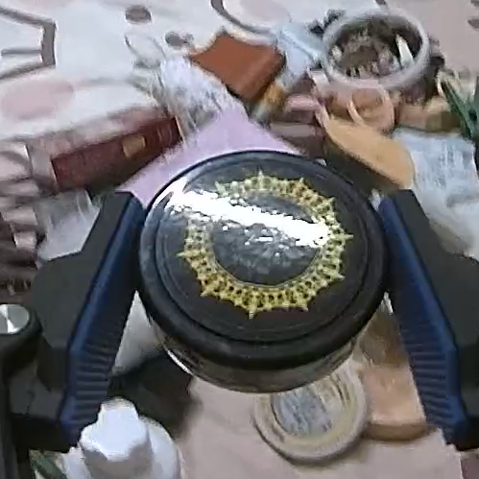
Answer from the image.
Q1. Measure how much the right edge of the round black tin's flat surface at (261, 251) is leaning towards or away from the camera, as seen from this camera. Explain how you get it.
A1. Normal (right, down, forward): [0.00, -0.52, -0.85]
Result: away by 2 degrees

